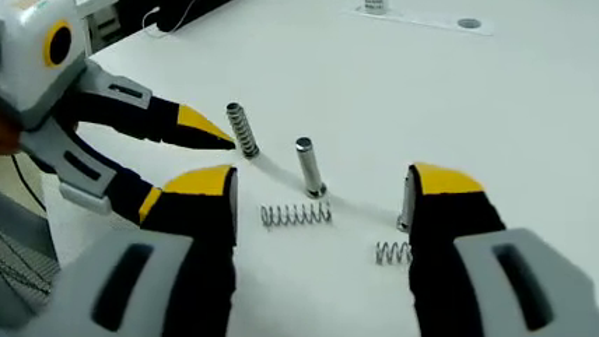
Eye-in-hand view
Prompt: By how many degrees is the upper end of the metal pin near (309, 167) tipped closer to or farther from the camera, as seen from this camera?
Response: closer to the camera by 50°

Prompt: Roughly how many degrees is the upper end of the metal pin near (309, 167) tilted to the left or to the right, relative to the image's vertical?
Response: to the left by 15°

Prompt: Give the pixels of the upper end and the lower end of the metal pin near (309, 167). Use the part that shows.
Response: (301, 137) and (317, 198)

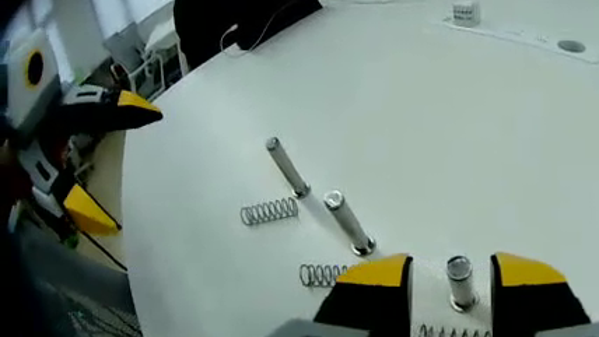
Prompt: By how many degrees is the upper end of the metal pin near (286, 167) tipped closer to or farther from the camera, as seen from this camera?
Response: closer to the camera by 39°

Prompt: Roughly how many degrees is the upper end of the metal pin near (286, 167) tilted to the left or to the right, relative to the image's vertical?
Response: to the left by 32°

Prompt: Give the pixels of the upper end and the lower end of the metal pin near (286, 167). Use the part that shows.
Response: (269, 139) and (305, 195)

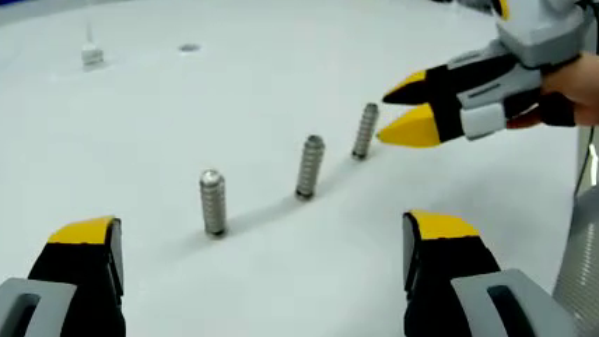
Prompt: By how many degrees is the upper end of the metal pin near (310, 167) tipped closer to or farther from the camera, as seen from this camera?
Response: closer to the camera by 43°

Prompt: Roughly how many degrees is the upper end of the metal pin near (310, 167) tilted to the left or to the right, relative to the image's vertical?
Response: to the right by 12°

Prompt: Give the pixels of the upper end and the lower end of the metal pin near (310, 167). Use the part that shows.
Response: (316, 136) and (303, 199)

